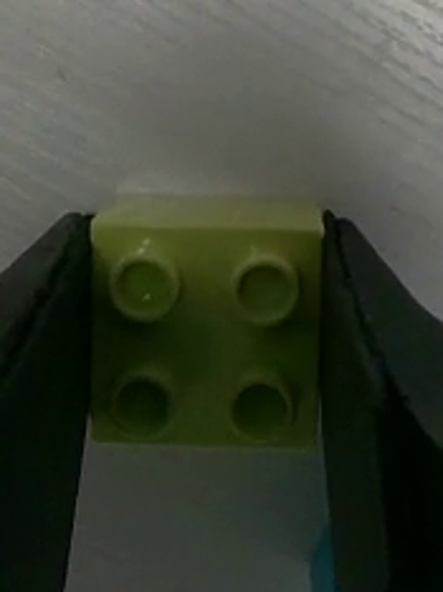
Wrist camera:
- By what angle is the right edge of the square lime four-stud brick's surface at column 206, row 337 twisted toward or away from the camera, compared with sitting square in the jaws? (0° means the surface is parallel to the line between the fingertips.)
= Away from the camera by 2°
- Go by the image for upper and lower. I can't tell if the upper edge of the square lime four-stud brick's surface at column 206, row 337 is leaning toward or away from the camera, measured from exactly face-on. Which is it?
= Toward the camera
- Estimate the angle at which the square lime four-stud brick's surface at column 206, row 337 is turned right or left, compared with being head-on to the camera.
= Left by 1°
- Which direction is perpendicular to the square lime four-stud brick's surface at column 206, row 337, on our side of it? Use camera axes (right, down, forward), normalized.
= [0.00, 0.25, -0.97]
